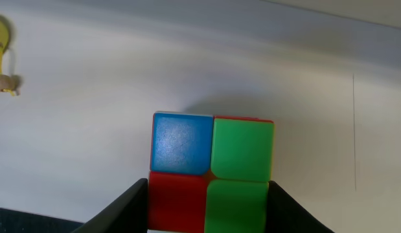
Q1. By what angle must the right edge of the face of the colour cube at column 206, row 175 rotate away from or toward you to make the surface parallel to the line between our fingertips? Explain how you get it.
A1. Normal (right, down, forward): (-0.05, -0.04, -1.00)
Line between the fingertips: (1.00, 0.02, -0.04)
Result: Turn it 1° away from me

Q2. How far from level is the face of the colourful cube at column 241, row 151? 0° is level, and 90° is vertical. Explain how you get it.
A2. Normal (right, down, forward): (-0.03, -0.02, -1.00)
Up: (0.08, -0.29, -0.95)
Result: 17°

